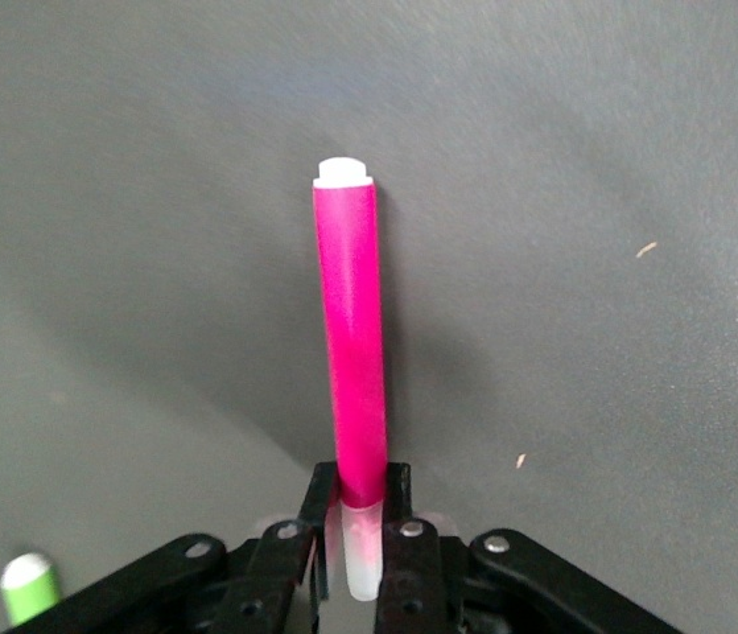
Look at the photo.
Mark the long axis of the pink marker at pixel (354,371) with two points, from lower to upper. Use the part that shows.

(369,600) and (340,157)

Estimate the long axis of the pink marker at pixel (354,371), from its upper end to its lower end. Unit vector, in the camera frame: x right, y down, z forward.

(0.05, 0.95, 0.31)

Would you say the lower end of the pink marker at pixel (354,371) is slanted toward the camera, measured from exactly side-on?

No

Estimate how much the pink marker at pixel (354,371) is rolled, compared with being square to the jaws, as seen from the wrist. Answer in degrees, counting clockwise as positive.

-1

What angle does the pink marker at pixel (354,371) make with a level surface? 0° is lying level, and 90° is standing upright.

1°

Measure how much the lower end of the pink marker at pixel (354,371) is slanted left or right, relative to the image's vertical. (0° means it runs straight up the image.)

4° right

